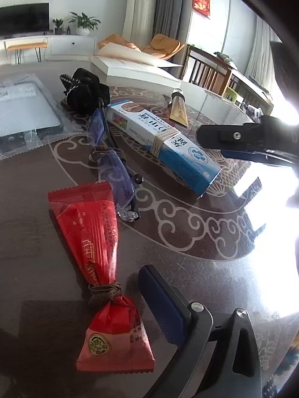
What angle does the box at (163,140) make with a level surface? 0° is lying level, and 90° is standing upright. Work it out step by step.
Ends: right (210,184); left (109,103)
Axis, left to right (right, down, forward): x=0.68, y=0.70, z=-0.22
Up: x=0.39, y=-0.57, z=-0.72
Result: 1 degree
